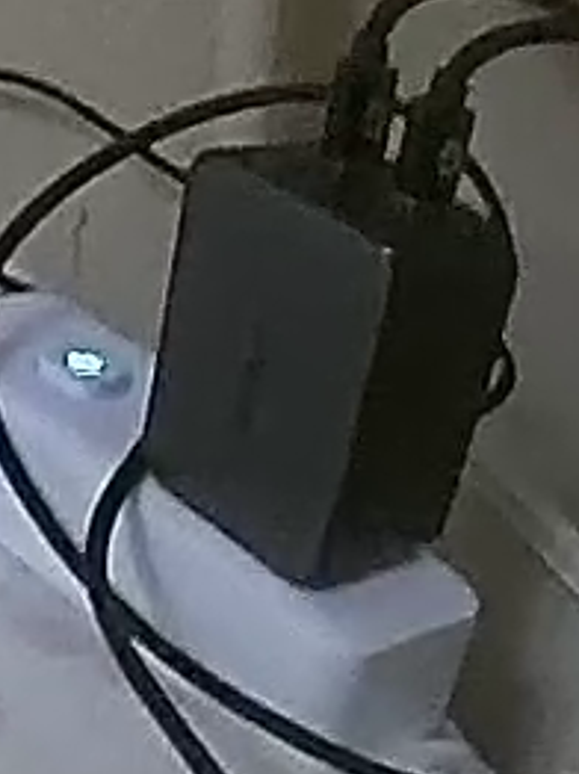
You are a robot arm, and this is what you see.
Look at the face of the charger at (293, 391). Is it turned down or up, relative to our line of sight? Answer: Down
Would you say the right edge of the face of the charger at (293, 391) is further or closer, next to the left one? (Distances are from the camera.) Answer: Closer
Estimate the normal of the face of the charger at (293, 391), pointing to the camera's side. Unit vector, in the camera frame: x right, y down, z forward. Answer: x=-0.58, y=0.21, z=-0.79
